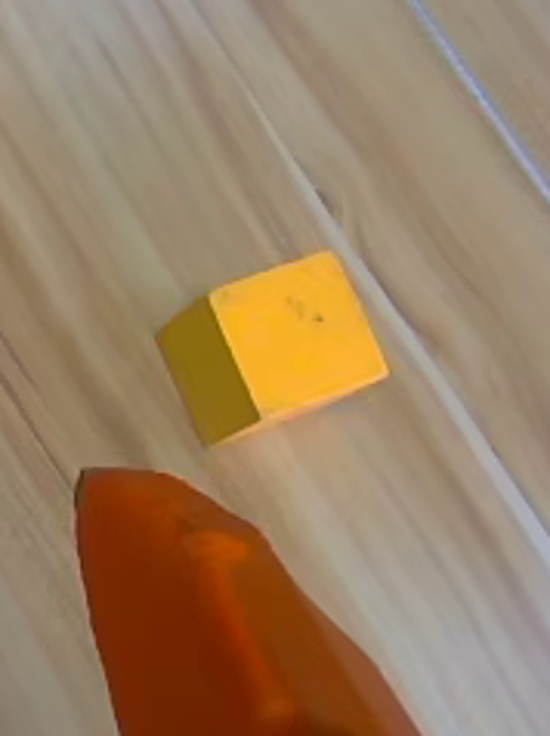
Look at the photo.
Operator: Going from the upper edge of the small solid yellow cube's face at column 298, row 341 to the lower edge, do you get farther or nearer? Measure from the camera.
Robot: nearer
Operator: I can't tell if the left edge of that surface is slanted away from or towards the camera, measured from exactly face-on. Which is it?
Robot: towards
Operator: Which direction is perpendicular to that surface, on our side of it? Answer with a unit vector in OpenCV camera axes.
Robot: [0.43, -0.25, -0.87]
